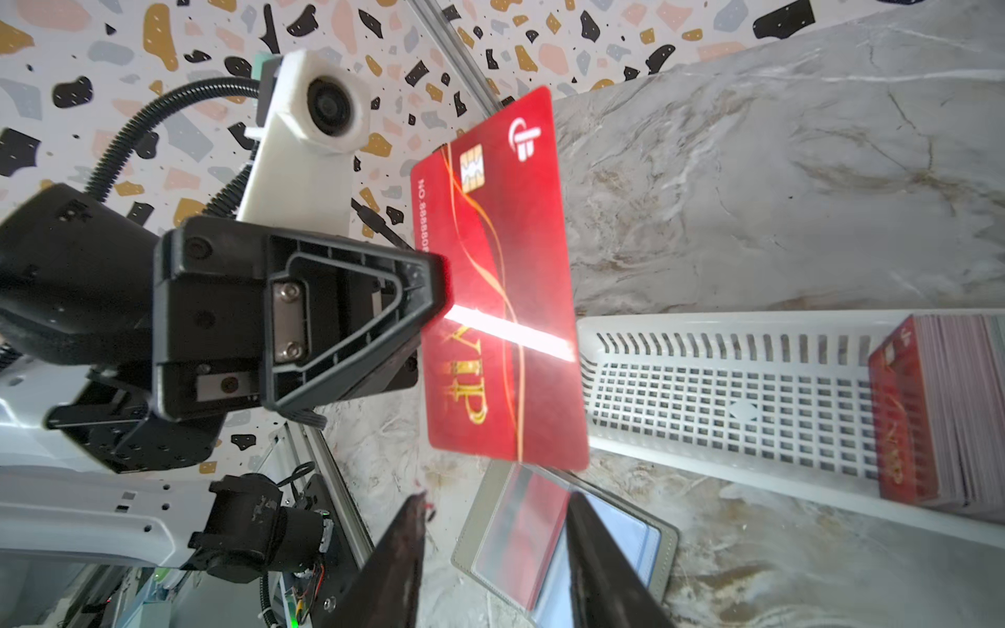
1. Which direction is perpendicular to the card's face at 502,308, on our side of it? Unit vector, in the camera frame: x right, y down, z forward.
[-0.55, -0.01, -0.83]
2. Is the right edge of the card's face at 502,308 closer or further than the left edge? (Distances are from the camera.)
Closer
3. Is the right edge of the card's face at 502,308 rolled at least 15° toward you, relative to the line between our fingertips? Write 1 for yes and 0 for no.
1
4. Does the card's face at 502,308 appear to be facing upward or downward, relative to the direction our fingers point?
Up
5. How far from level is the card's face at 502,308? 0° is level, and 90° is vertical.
31°
